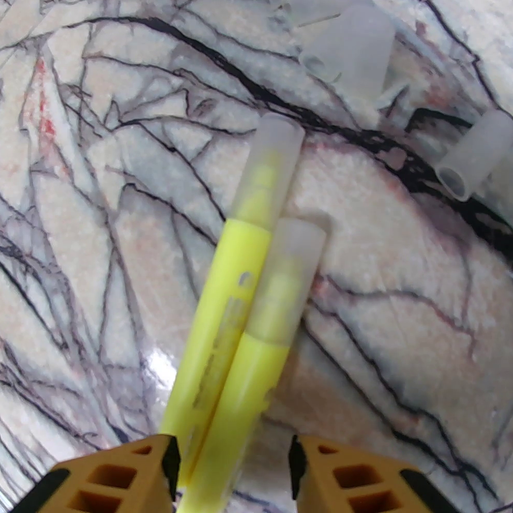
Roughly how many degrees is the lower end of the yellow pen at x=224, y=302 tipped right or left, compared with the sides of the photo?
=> Left by 18°.
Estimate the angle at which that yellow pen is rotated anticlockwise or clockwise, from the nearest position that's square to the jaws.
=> Clockwise by 22°.
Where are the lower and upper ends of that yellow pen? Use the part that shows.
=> x=165, y=482 and x=284, y=117
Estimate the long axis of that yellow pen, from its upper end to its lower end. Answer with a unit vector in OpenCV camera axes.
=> [-0.30, 0.95, -0.10]
